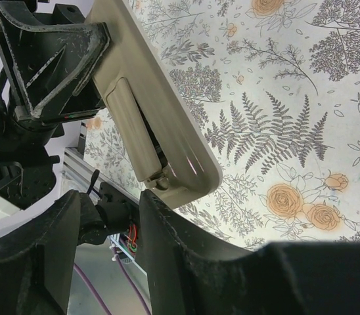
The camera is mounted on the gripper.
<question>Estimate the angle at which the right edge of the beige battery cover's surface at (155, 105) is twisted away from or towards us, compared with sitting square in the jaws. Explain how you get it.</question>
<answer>Normal (right, down, forward): (-0.29, 0.04, -0.96)
Line between the fingertips: (0.97, 0.00, 0.23)
Result: Towards us by 30 degrees</answer>
